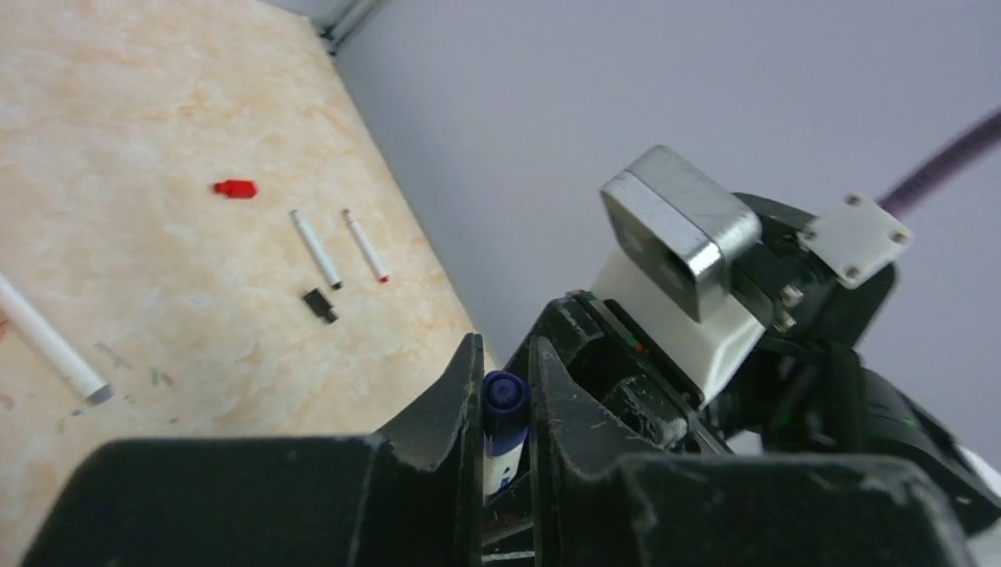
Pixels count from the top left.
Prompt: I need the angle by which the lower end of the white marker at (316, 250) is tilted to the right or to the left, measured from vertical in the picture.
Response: 31° to the right

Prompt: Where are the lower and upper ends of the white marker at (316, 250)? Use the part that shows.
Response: (339, 288) and (292, 210)

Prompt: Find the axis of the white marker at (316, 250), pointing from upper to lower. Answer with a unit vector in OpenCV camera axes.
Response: (0.52, 0.85, -0.05)

